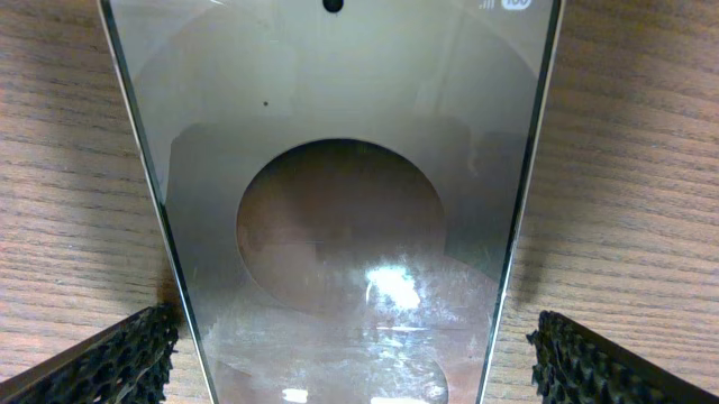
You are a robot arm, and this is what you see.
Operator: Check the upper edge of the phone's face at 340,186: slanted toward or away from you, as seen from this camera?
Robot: Toward me.
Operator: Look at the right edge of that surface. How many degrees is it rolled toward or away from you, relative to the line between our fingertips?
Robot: 2° away from me.
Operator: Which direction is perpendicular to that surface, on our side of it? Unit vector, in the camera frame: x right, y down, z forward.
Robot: [0.03, 0.41, -0.91]
